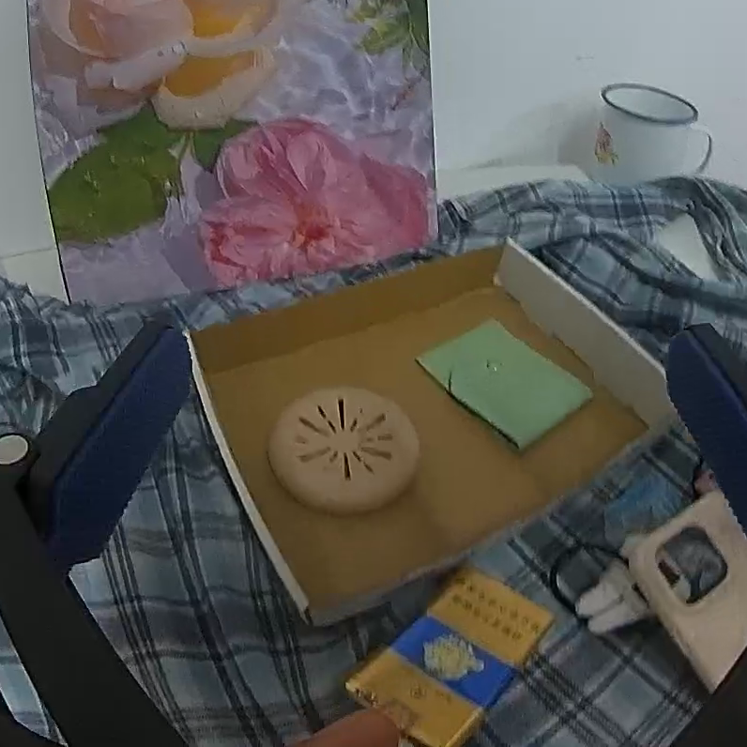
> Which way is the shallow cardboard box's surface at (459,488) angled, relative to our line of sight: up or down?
up
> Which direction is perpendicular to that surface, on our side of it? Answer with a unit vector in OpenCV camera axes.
(0.04, -0.65, -0.76)
